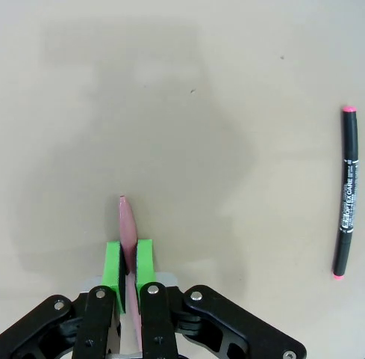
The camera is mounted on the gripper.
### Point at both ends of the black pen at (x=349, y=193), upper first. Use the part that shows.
(x=348, y=106) and (x=336, y=279)

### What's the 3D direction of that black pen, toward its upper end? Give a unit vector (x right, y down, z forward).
(-0.19, -0.92, -0.34)

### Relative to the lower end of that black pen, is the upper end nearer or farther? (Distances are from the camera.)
Nearer.

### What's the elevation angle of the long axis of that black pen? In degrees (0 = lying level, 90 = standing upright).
0°.

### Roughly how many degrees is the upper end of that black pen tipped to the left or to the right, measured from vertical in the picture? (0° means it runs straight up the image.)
Right by 4°.

